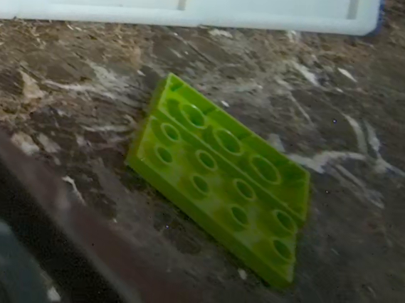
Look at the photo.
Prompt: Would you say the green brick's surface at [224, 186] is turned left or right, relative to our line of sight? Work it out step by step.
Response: Normal (right, down, forward): [0.62, -0.46, -0.64]
Result: right

